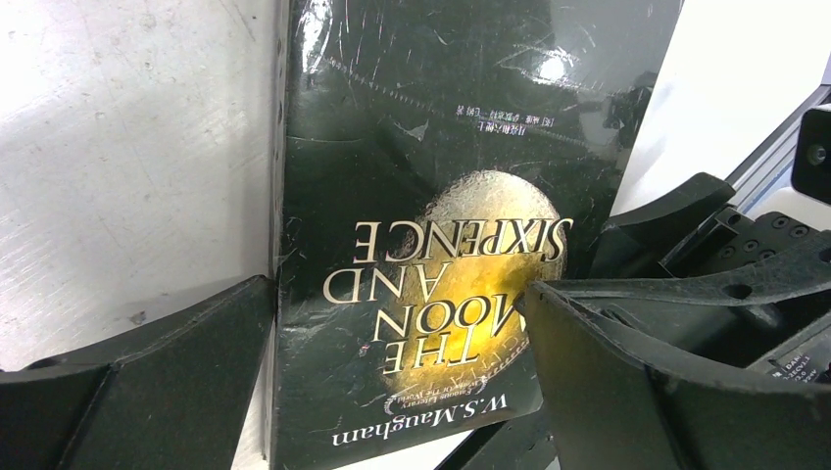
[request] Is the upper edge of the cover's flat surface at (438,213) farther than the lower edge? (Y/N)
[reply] N
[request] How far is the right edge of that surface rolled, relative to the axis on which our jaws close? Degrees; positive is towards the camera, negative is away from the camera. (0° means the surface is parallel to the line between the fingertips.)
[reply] -26
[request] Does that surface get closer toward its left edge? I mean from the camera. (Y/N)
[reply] Y
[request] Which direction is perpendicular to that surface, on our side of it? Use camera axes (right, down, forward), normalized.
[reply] x=0.43, y=0.38, z=-0.82
